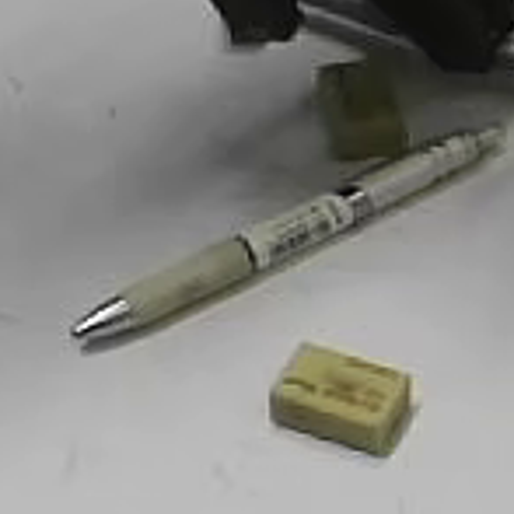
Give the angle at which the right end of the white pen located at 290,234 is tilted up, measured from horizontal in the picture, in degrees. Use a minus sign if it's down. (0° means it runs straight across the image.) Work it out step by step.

Ends: right 503,130; left 74,339
Result: 26

